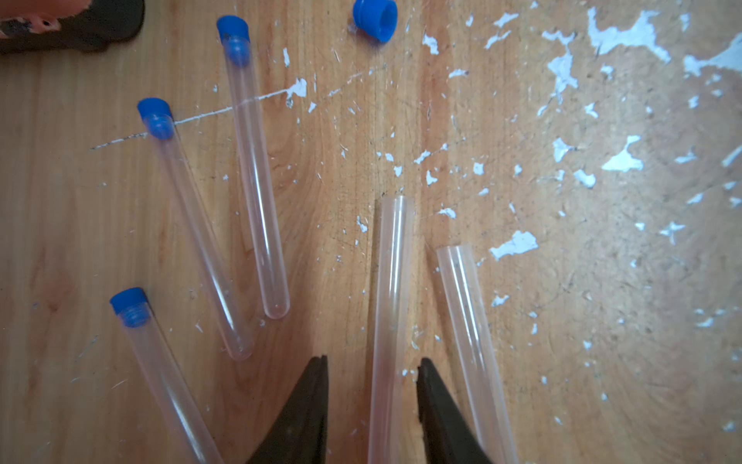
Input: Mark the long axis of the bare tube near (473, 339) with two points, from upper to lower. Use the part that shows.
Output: (452, 245) and (502, 463)
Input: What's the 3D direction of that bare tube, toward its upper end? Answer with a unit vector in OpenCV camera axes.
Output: x=-0.24, y=-0.97, z=-0.05
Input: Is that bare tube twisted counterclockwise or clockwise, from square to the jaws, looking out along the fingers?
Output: counterclockwise
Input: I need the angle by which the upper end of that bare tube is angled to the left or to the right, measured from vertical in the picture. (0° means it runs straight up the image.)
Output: 13° to the left
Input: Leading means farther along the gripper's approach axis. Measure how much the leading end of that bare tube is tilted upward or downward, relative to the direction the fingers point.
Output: 65° upward
